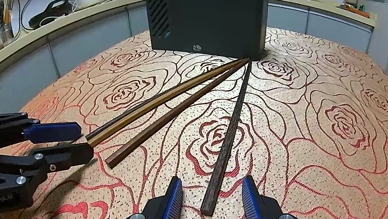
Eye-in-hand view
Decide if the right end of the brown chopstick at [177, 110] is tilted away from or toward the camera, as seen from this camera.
Away from the camera.
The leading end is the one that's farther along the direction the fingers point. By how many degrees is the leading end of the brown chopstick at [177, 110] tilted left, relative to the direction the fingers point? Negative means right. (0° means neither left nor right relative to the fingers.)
-38
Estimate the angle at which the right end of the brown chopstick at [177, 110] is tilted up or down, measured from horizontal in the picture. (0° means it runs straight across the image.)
37° up.
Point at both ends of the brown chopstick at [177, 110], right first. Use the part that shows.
[249, 60] and [108, 165]
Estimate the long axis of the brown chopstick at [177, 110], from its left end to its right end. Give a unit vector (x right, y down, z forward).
x=0.62, y=-0.48, z=0.62
